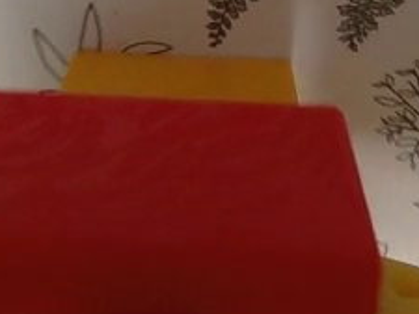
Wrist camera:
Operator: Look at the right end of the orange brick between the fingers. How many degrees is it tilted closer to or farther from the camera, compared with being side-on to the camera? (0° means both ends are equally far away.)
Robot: closer by 3°
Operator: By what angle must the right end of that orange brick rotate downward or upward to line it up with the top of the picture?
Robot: turn it up by 3°
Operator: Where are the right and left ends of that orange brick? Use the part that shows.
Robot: column 297, row 82 and column 61, row 71
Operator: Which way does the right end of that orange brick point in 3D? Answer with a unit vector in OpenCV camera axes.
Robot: x=1.00, y=0.05, z=-0.01
